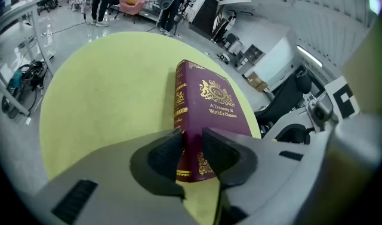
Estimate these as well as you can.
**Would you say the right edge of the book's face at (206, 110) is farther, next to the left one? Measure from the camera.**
yes

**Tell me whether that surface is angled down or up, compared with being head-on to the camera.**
up

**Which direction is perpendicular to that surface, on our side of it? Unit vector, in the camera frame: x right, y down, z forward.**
[0.49, -0.40, -0.77]

